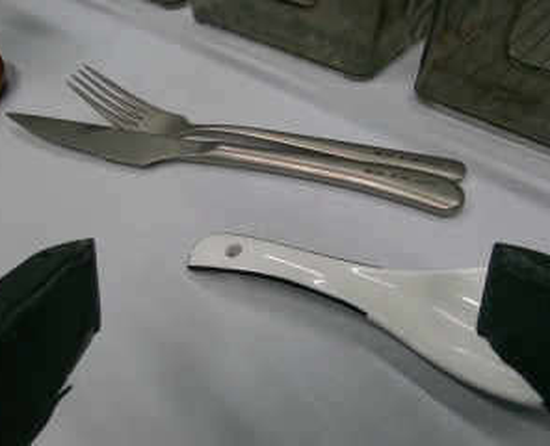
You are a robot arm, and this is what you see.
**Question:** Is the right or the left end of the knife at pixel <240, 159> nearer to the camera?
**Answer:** the right end

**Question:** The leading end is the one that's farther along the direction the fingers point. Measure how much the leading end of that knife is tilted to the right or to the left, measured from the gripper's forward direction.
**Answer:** 73 deg to the left

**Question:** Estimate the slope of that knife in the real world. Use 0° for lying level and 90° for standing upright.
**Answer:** 1 deg

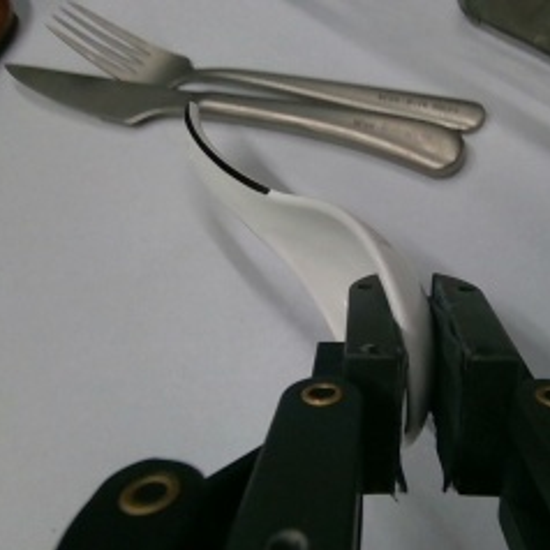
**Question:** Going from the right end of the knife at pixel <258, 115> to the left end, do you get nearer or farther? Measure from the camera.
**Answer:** farther

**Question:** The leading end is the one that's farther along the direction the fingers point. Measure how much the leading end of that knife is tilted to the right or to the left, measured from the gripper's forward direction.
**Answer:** 66 deg to the left

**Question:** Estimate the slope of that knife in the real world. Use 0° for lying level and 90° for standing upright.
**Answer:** 2 deg

